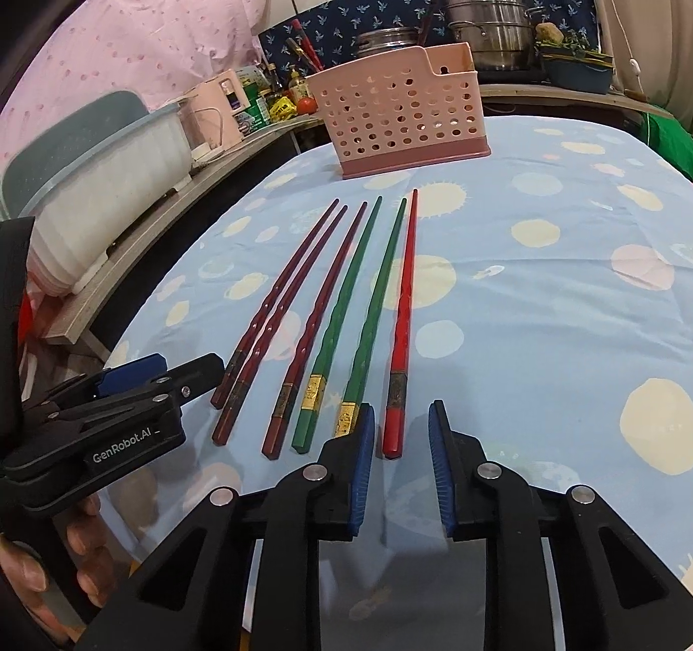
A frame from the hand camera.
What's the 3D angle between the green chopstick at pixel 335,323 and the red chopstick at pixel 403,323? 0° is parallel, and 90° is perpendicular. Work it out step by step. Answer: Ends: upper 381,196; lower 298,453
Axis, lower to upper (right, down, forward): [0.22, -0.75, 0.63]
Other ends: upper 415,189; lower 390,458
Other axis, lower to upper: [0.18, -0.75, 0.64]
Result: 2°
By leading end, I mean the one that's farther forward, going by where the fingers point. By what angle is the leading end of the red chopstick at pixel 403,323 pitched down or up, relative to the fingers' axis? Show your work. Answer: Ends: upper 415,189; lower 390,458
Axis, lower to upper (right, down, forward): [0.18, -0.75, 0.64]
Fingers: [0.17, -0.22, 0.96]
Result: Up by 36°
